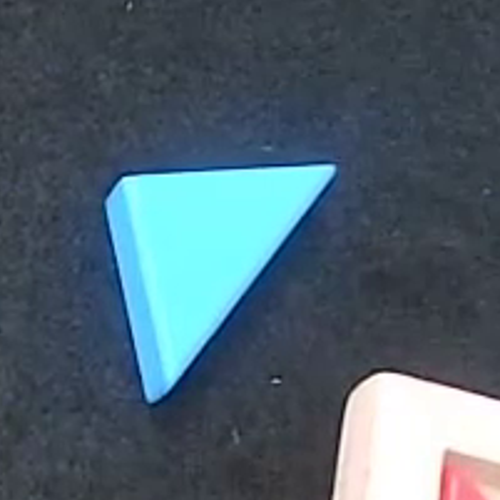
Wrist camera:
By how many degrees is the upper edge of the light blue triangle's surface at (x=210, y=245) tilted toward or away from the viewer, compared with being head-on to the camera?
28 deg away.

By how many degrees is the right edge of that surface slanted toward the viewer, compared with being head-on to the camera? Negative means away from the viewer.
-21

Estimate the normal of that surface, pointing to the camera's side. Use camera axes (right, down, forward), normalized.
[0.35, -0.44, -0.83]

